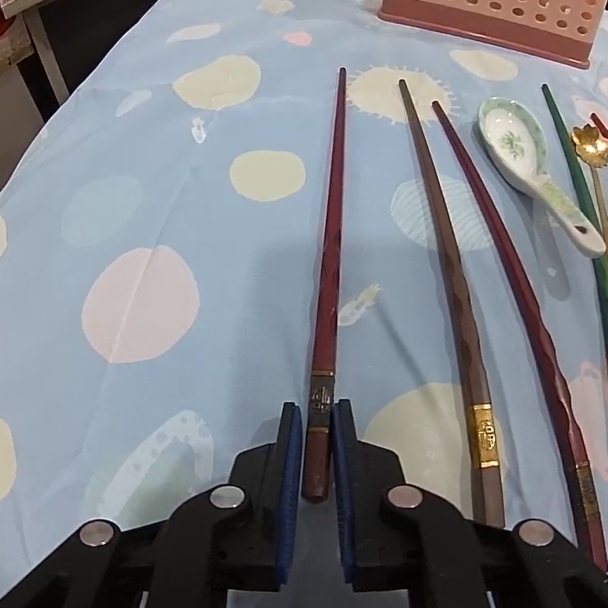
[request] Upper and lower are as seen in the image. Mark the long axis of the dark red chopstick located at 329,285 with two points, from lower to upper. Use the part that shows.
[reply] 313,503 and 342,67
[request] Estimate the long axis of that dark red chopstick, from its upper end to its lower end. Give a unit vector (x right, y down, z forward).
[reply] x=-0.09, y=0.84, z=-0.53
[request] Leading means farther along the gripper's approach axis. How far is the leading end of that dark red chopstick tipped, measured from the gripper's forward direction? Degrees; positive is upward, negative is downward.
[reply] 42
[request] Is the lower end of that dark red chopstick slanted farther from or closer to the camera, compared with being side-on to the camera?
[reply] Closer.
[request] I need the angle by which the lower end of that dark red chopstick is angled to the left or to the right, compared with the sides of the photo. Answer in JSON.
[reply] {"direction": "left", "degrees": 4}
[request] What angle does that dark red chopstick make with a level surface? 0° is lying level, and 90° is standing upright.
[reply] 1°.
